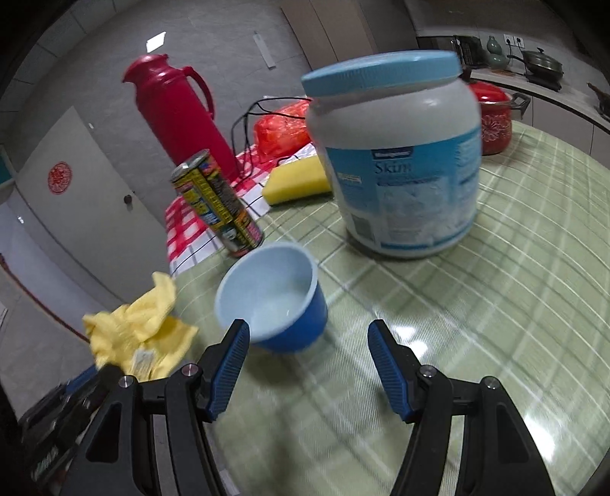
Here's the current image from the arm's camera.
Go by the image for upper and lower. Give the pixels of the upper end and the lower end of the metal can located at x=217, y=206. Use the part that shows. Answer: x=183, y=161 and x=252, y=250
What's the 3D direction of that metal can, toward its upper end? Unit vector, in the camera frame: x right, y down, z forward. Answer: (-0.40, -0.66, -0.64)
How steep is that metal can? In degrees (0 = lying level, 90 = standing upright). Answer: 88°.
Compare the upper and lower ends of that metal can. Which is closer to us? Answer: The upper end.
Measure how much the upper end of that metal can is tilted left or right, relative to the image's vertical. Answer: 38° left.
